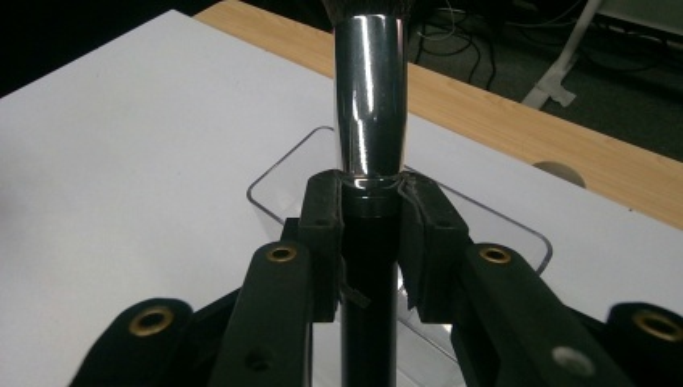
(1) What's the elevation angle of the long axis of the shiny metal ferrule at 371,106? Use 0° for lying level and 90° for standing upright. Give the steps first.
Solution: Ends: lower 371,187; upper 370,15
Axis, upper to lower (right, down, forward): [0.02, 0.99, 0.16]
Up: [-0.06, -0.59, -0.81]
Result: 46 degrees
